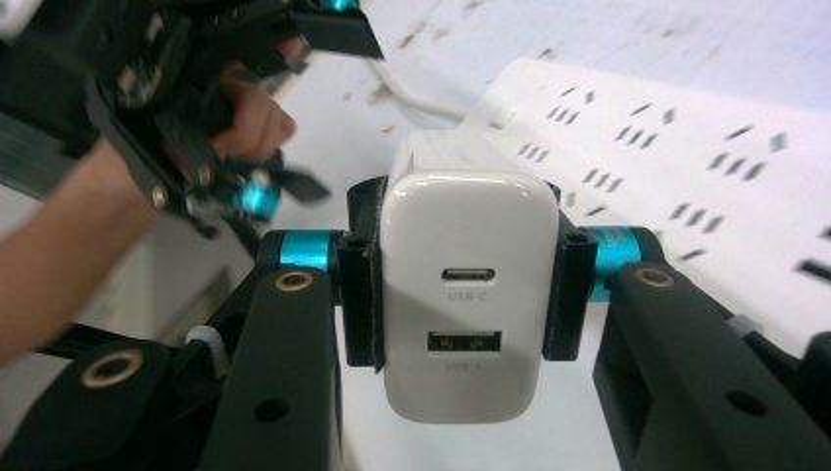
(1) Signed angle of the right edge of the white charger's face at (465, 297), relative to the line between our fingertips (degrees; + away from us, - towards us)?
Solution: -2
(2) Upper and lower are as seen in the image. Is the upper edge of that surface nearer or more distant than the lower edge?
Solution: nearer
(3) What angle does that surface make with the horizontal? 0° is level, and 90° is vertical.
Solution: 57 degrees
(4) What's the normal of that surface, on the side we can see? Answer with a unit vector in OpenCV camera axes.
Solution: [-0.03, 0.31, -0.95]
